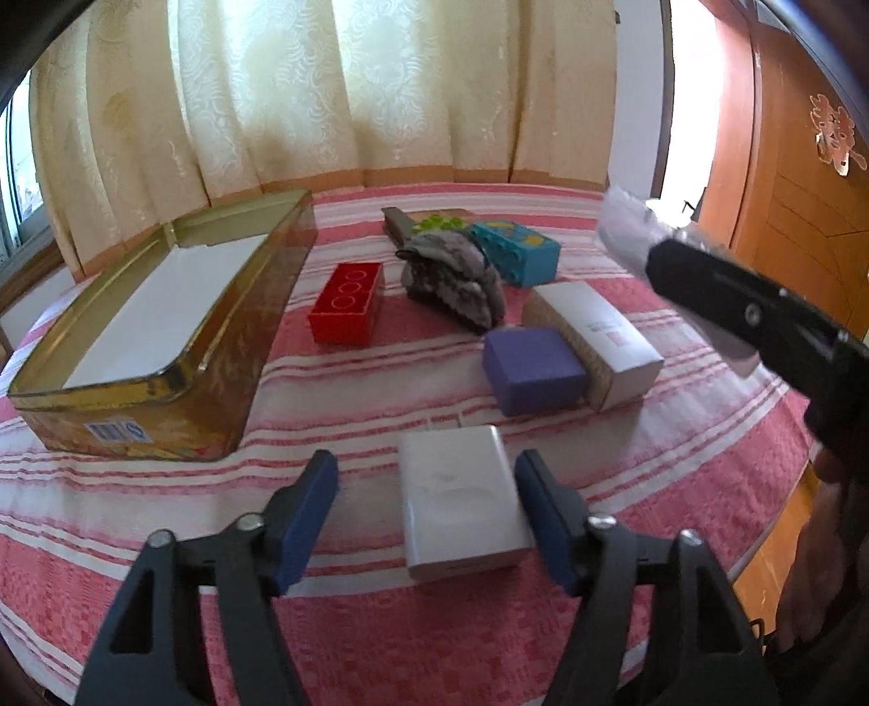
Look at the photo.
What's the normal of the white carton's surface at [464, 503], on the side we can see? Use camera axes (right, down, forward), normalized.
x=0.05, y=-0.73, z=-0.68

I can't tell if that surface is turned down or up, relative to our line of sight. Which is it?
up

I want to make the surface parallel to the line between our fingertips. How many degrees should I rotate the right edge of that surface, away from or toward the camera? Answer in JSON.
{"turn": "toward", "degrees": 1}

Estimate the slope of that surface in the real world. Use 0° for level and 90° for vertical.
3°

